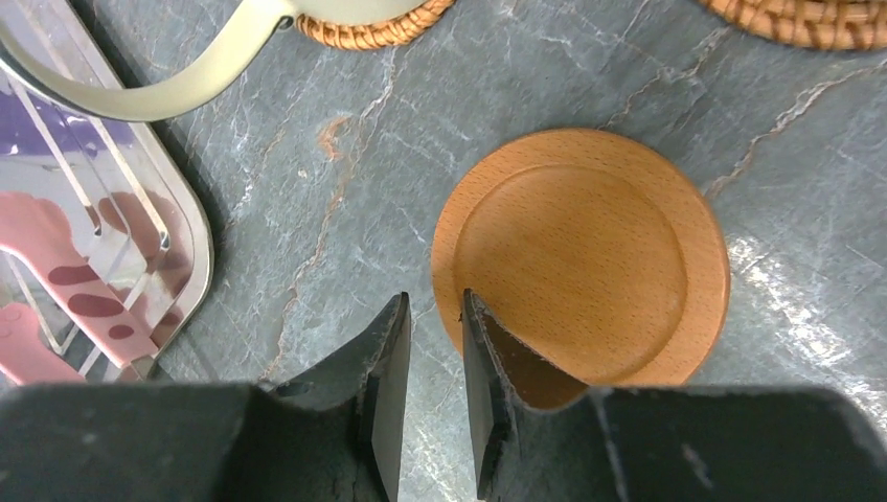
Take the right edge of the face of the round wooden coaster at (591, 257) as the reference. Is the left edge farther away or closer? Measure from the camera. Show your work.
Normal (right, down, forward): [-0.46, 0.10, -0.88]
Result: farther away
